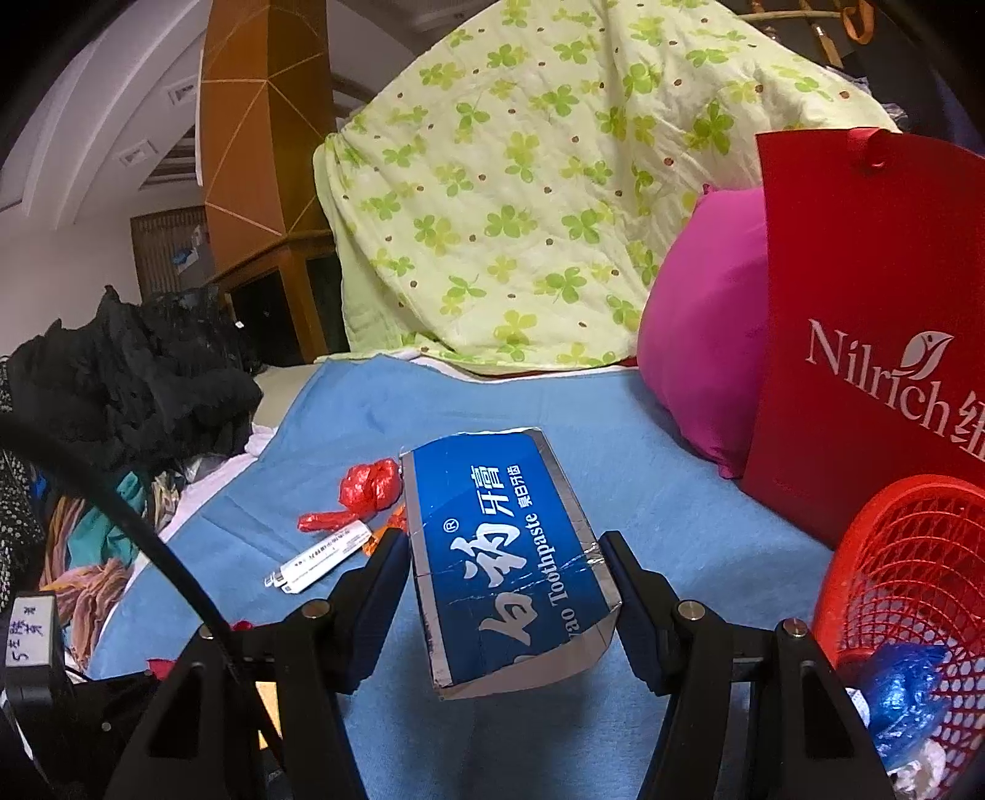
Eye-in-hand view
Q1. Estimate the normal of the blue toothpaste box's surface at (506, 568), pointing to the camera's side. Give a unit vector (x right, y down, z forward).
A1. [-0.04, -0.80, -0.60]

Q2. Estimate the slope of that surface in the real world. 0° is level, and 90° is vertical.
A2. 16°

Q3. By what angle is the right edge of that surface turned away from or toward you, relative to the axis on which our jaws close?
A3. 2° toward

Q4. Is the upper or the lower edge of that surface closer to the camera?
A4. lower

